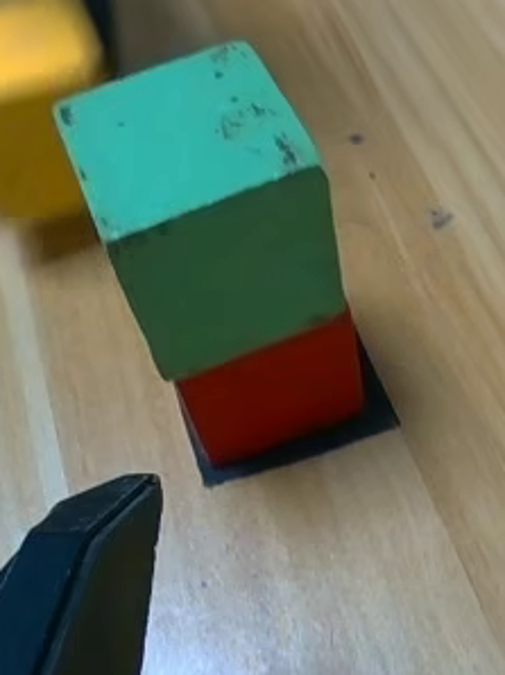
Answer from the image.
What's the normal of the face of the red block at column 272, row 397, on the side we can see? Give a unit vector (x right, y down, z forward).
[0.28, 0.69, -0.66]

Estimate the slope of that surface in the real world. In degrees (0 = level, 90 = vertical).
89°

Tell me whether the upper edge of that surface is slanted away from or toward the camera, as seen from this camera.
toward

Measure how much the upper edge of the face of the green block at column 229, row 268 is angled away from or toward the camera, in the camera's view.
toward by 42°

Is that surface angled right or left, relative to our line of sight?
right

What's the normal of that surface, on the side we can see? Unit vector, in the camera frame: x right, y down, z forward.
[0.32, 0.69, -0.65]

